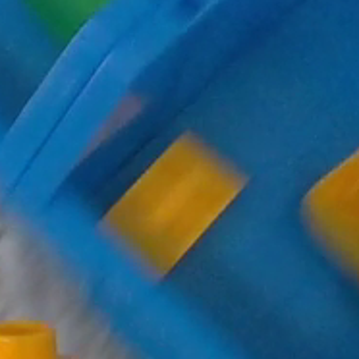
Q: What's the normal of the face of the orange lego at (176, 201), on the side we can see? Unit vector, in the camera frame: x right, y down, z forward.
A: (0.24, -0.37, -0.90)
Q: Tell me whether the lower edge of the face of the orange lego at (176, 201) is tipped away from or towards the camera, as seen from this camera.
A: Towards the camera
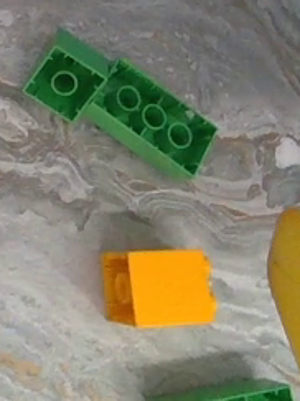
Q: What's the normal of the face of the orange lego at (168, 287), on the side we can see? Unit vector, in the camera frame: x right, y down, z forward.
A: (0.45, -0.09, -0.89)
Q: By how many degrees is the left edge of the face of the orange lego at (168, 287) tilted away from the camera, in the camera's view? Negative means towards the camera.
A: -28
